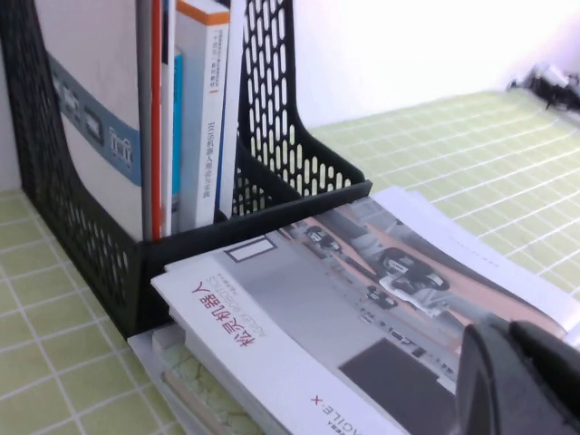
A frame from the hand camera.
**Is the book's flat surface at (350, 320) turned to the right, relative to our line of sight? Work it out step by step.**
Normal (right, down, forward): [0.19, -0.82, -0.54]
Result: Yes.

